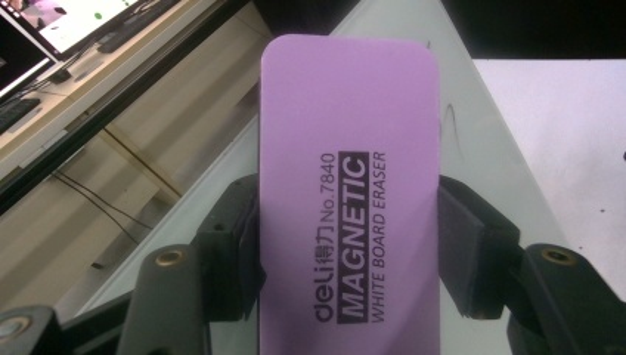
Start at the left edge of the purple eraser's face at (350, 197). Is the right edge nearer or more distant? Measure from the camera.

More distant.

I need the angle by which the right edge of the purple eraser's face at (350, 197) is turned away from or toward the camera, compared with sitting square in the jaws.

4 deg away from the camera.

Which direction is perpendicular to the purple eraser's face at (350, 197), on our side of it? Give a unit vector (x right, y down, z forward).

[0.08, -0.04, -1.00]

